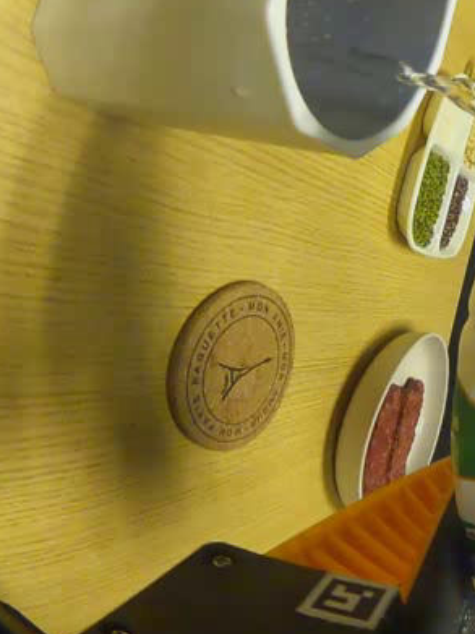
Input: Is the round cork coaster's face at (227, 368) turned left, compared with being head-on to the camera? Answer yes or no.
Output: No
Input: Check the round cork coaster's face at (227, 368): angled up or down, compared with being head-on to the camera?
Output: Down
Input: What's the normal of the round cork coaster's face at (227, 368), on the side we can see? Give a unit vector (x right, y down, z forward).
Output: (0.80, 0.20, -0.57)
